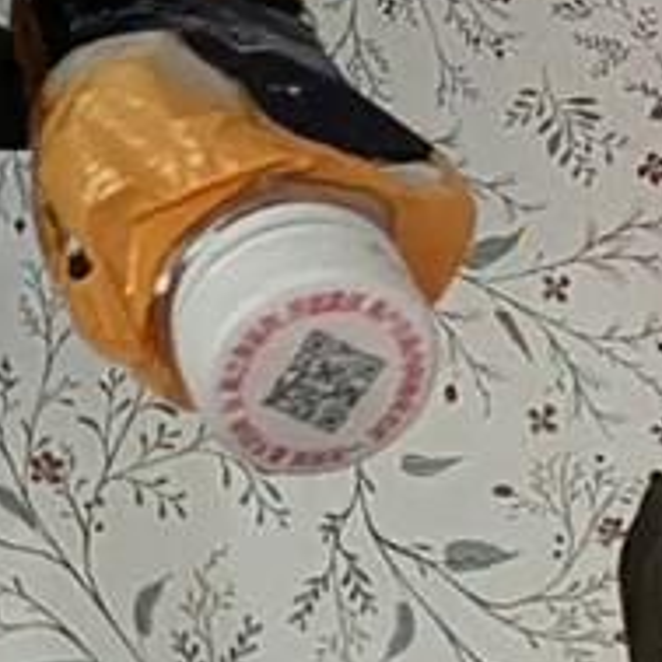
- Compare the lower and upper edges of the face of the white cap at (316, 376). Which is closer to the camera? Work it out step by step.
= Normal (right, down, forward): [0.24, 0.47, -0.85]
Result: upper
